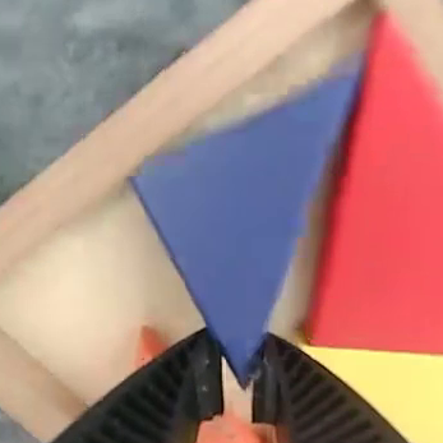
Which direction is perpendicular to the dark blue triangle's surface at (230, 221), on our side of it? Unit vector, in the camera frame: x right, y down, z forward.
(-0.03, 0.07, -1.00)
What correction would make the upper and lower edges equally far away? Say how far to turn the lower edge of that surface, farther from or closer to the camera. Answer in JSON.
{"turn": "closer", "degrees": 4}
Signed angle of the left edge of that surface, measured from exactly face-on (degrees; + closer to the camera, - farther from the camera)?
-1
